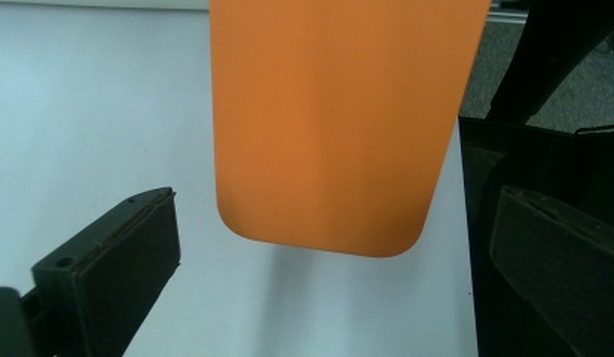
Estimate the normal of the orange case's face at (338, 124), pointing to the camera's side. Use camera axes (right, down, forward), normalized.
x=-0.09, y=0.42, z=-0.90
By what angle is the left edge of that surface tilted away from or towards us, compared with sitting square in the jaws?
away from us by 6°
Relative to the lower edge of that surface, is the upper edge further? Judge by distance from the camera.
no
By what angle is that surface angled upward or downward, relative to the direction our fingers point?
downward by 8°
